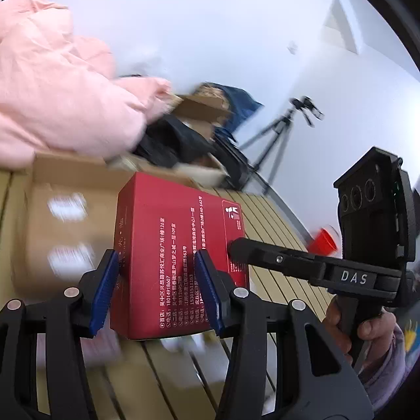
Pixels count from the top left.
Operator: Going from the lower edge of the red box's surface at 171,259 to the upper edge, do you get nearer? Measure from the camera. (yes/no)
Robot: No.
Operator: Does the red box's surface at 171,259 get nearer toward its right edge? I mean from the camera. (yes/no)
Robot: No.
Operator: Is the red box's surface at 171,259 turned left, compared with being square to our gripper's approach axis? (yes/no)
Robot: No.
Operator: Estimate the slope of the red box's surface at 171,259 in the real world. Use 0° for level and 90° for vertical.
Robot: 24°.
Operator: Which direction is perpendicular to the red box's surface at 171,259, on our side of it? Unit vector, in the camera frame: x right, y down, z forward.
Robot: (0.64, -0.33, -0.69)
